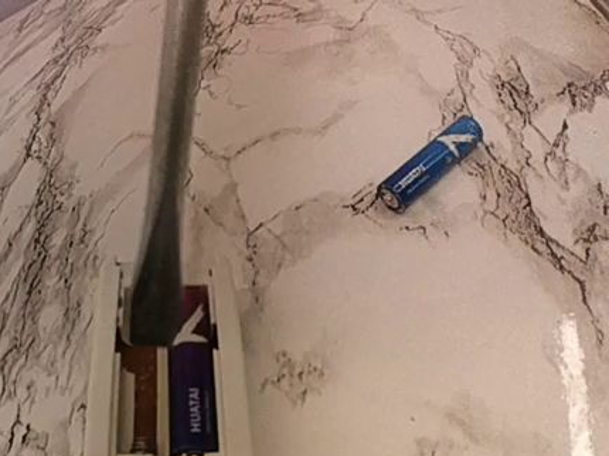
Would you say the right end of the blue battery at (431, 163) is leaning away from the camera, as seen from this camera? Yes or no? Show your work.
Ends: right (477, 123); left (384, 203)
Axis, left to right (right, down, forward): (0.75, -0.62, 0.24)
Result: Yes
